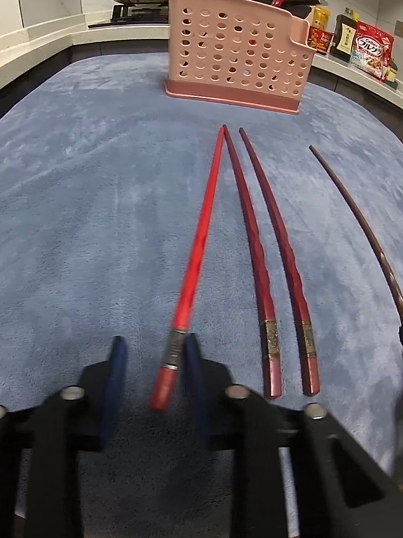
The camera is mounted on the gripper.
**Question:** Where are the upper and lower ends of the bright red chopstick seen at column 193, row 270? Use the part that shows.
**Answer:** column 222, row 127 and column 156, row 411

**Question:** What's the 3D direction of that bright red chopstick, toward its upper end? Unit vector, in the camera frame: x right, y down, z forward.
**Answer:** x=0.18, y=-0.82, z=0.54

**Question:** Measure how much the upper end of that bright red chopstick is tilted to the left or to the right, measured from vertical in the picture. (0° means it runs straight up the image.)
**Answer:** 13° right

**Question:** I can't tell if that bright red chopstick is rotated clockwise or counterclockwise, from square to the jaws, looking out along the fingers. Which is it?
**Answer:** CW

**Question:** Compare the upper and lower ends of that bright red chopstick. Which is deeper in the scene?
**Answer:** upper

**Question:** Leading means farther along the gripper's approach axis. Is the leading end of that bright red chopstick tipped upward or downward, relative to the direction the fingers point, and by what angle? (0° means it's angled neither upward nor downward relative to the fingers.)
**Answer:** 45° up

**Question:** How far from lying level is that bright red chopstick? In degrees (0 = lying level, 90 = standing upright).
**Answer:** 0°

